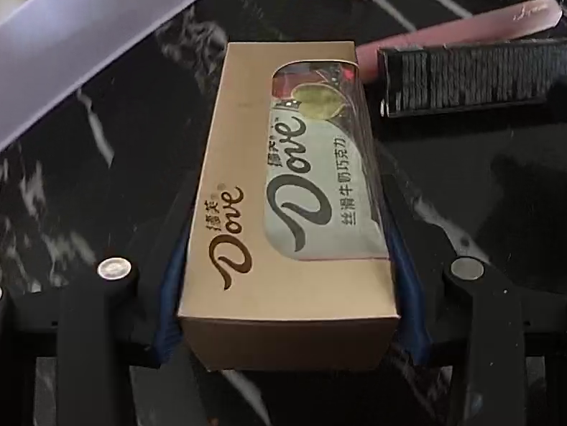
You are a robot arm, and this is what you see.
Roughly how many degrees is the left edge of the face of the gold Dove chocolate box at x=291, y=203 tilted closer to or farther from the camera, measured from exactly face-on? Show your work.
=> Normal (right, down, forward): x=0.00, y=-0.53, z=-0.85
Result: 1° closer
